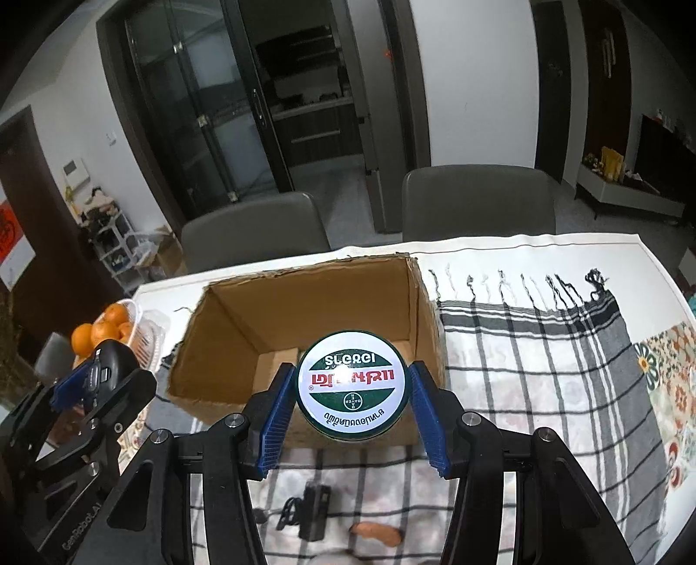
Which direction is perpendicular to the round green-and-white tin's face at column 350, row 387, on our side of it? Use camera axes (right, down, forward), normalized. x=-0.02, y=-0.60, z=-0.80
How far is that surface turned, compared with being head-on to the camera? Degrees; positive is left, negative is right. 1
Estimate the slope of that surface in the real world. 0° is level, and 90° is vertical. 13°
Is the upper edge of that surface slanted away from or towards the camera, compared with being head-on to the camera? away
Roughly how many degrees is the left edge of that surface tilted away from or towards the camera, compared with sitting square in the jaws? away by 1°
